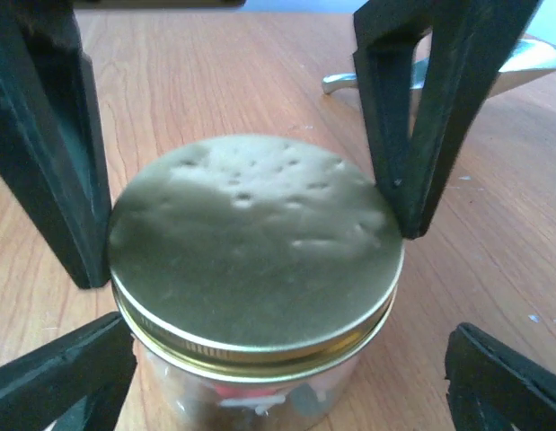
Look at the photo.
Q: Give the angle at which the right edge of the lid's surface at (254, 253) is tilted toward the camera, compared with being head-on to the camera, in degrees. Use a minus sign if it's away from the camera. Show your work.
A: Normal (right, down, forward): x=0.05, y=-0.73, z=-0.68
Result: 0
